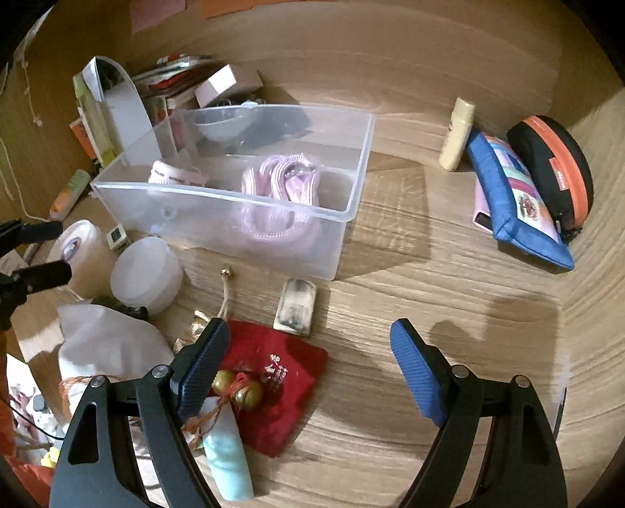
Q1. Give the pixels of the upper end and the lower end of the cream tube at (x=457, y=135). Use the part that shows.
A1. (x=467, y=100) and (x=446, y=169)

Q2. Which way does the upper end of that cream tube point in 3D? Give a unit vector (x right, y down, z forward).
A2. (-0.04, -0.58, -0.81)

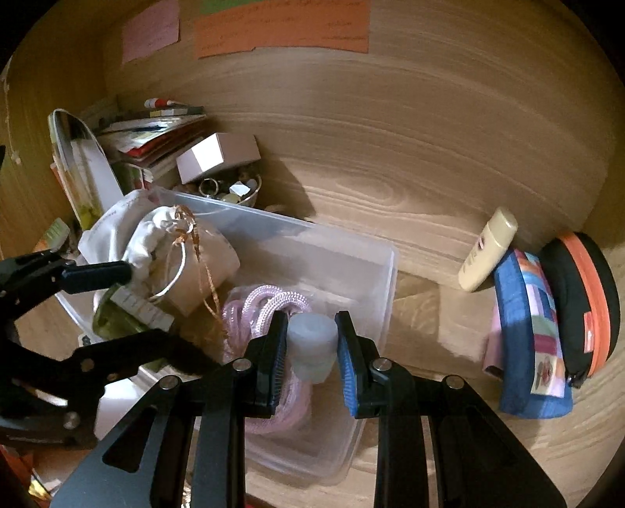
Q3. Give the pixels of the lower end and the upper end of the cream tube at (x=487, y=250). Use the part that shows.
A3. (x=461, y=288) and (x=509, y=211)

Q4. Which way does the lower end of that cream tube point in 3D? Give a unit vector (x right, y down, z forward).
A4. (-0.05, 0.71, 0.70)

